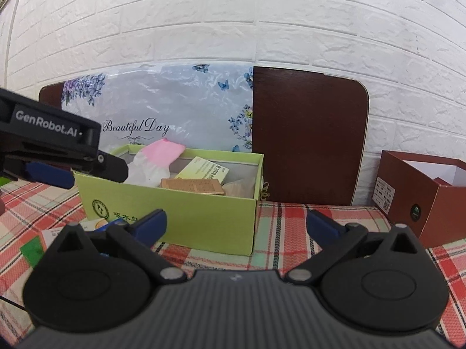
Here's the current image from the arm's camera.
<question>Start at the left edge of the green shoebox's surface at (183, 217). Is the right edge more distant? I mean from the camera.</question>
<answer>no</answer>
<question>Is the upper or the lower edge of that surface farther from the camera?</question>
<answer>lower</answer>
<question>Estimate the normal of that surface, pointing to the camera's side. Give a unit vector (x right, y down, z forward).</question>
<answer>[-0.17, 0.42, -0.89]</answer>
